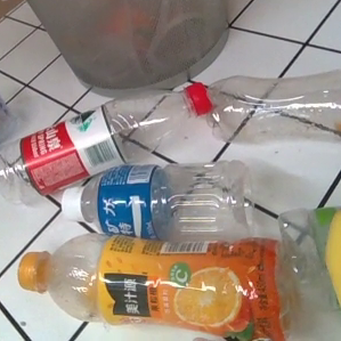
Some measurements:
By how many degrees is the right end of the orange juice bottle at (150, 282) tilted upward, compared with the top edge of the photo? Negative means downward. -4
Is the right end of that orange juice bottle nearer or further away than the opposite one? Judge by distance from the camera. Nearer.
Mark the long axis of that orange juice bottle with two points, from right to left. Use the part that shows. (291, 292) and (18, 272)
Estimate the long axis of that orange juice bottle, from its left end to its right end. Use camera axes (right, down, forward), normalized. x=0.94, y=-0.06, z=-0.33
